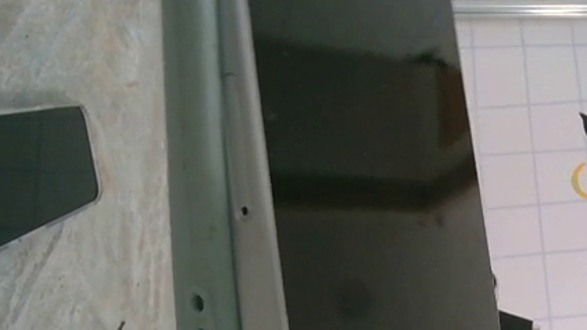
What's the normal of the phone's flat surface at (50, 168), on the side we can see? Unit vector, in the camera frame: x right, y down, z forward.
(0.99, -0.05, -0.12)
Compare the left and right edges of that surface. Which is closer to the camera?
Left.
